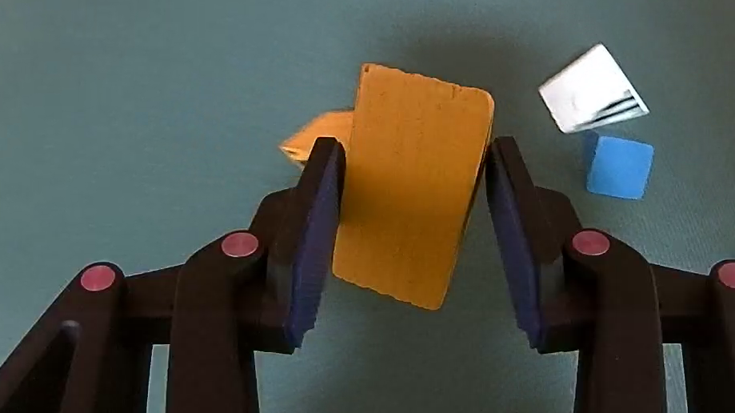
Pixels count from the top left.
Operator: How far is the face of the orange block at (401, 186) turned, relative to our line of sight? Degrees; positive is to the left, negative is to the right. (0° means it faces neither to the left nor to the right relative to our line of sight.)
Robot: 17
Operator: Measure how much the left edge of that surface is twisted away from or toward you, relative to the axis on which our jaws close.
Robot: 15 degrees away from me
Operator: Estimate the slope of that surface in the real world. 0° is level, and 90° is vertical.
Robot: 52 degrees
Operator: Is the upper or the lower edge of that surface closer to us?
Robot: The upper edge
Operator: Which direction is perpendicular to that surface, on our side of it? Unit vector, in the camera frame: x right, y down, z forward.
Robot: (-0.34, 0.33, -0.88)
